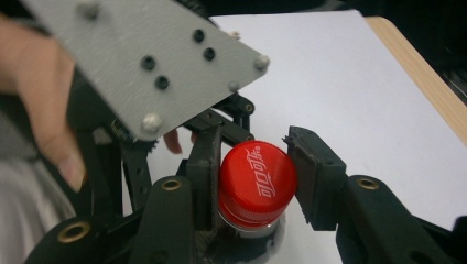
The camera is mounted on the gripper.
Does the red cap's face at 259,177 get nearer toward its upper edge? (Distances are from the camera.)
No.
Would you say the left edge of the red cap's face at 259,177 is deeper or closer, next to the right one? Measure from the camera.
Closer.
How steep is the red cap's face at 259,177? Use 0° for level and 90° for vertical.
5°.
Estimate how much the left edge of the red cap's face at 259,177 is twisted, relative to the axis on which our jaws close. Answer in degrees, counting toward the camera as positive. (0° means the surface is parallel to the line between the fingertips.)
10
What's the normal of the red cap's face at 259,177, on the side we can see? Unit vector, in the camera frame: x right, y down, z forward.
x=0.18, y=-0.54, z=-0.82
